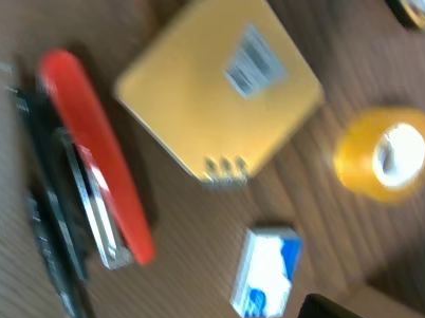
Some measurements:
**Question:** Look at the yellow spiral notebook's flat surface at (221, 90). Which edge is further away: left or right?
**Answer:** Right.

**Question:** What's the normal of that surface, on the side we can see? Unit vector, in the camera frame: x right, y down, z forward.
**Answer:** [0.45, 0.18, -0.88]

